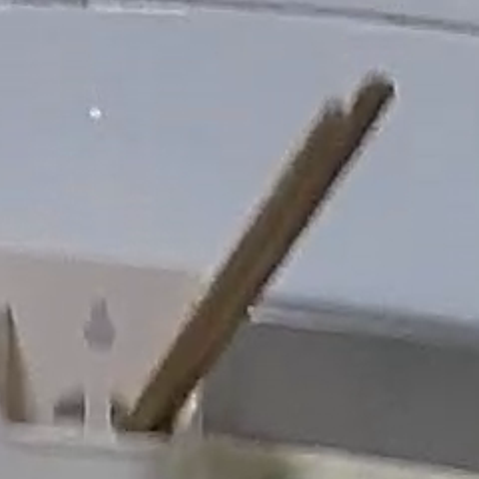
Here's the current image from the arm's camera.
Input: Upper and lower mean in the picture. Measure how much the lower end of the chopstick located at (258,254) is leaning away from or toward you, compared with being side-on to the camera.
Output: Away from me by 38 deg.
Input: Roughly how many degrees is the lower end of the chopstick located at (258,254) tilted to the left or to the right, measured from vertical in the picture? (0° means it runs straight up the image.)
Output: To the left by 34 deg.
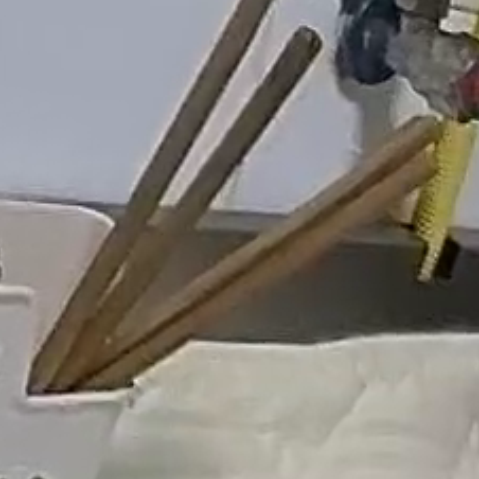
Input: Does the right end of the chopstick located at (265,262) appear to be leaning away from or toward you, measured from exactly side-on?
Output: Toward me.
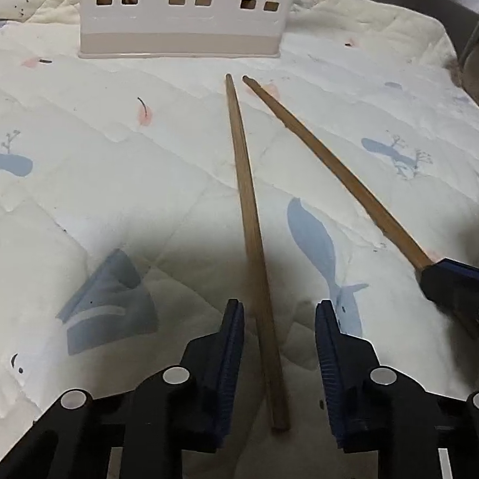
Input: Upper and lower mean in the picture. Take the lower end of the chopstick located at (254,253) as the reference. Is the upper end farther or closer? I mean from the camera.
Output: Farther.
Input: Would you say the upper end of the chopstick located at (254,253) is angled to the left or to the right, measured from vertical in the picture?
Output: To the left.
